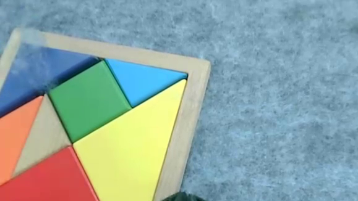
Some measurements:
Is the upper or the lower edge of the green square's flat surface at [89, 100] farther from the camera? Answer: Upper
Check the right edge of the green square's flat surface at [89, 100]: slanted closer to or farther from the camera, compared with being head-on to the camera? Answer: Closer
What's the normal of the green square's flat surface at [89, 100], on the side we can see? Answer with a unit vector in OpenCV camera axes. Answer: x=-0.14, y=-0.40, z=-0.91
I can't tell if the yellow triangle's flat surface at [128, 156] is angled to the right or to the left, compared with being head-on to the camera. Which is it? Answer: Left
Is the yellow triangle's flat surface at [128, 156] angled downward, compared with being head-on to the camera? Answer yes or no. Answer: No
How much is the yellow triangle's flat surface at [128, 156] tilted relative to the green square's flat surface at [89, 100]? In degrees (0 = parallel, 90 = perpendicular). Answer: 2 degrees
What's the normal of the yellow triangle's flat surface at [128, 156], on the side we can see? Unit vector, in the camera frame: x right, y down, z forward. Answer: x=-0.11, y=-0.38, z=-0.92
